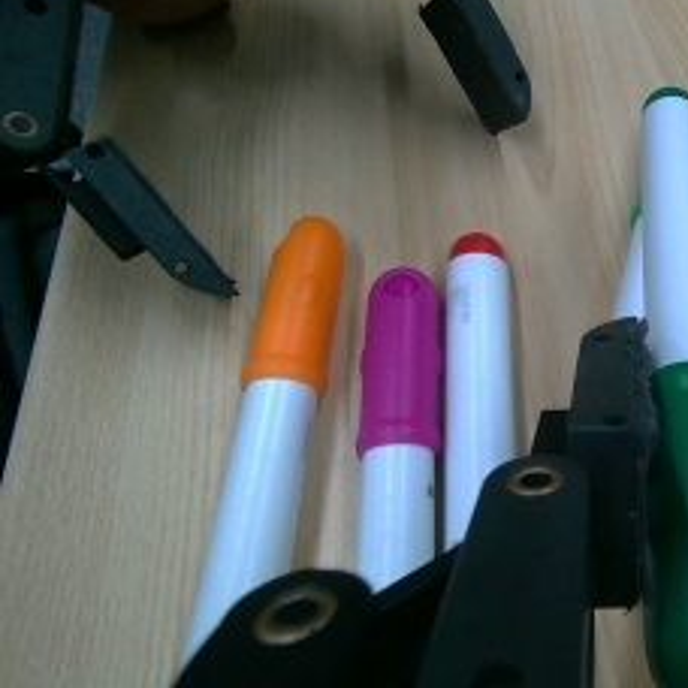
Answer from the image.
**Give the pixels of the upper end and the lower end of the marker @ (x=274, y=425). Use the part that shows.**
(x=319, y=218) and (x=224, y=661)

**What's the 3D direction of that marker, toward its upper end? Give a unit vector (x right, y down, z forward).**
[0.13, -0.88, 0.46]

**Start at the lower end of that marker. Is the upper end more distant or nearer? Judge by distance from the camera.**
more distant

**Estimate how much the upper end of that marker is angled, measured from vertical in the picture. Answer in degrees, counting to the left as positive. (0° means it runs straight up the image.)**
-12

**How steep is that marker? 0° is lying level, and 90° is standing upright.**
1 degree

